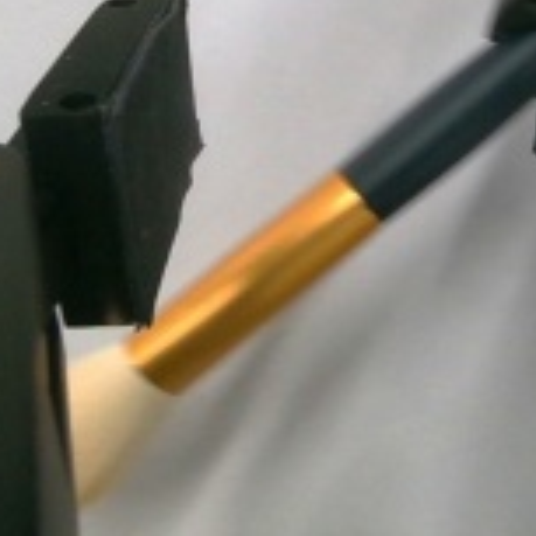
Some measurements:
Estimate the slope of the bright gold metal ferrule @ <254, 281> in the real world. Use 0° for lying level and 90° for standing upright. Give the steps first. Ends: right <360, 197>; left <140, 372>
Axis, left to right (right, down, forward): (0.77, -0.60, -0.23)
Up: (-0.08, -0.07, -0.99)
Result: 12 deg.
